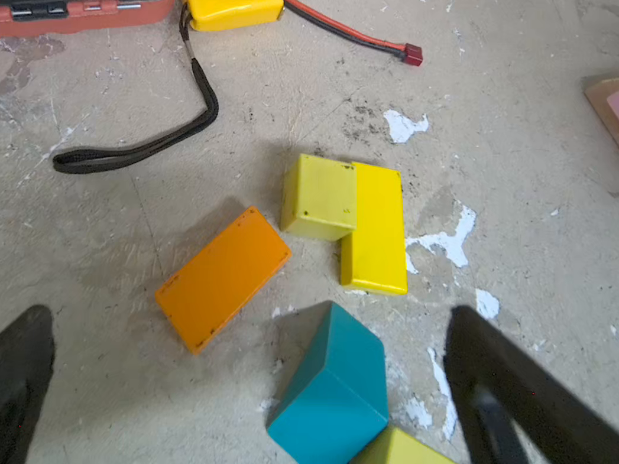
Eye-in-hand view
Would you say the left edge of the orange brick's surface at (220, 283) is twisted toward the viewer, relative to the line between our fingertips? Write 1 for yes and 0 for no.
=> 1
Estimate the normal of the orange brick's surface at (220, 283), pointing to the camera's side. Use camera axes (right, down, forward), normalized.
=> (0.33, -0.21, -0.92)
